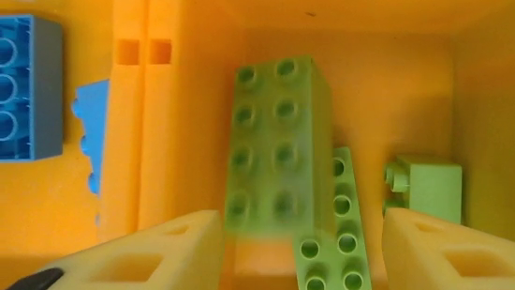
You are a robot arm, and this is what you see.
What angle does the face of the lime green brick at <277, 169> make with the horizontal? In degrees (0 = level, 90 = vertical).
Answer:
13 degrees.
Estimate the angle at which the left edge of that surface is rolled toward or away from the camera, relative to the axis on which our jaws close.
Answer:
Away by 11 degrees.
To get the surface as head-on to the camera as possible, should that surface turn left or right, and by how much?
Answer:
Turn it right by 14 degrees.
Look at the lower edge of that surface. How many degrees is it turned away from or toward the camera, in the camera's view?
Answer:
Toward by 3 degrees.
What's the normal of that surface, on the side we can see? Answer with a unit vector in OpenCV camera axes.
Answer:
x=-0.29, y=-0.11, z=-0.95
